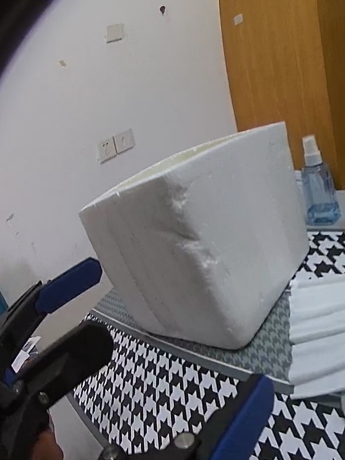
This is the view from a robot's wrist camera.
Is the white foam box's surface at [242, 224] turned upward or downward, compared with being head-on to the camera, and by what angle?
upward by 4 degrees

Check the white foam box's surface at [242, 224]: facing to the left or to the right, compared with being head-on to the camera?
to the right

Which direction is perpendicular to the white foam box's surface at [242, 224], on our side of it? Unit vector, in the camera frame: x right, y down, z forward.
(0.61, -0.06, -0.79)

